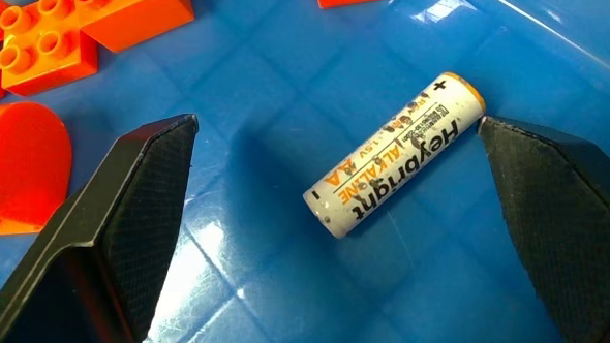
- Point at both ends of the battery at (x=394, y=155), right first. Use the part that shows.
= (x=470, y=84) and (x=322, y=222)
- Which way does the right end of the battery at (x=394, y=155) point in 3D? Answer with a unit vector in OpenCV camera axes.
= [0.74, -0.67, 0.00]
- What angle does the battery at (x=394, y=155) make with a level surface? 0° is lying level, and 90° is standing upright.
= 0 degrees
